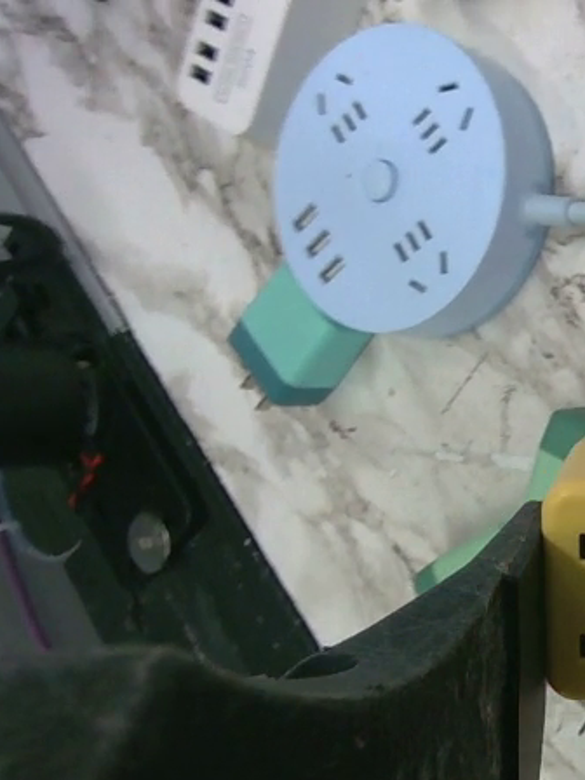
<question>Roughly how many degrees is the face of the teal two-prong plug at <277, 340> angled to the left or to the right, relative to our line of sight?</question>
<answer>47° left</answer>
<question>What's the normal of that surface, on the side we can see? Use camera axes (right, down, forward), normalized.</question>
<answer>(-0.72, 0.02, -0.69)</answer>
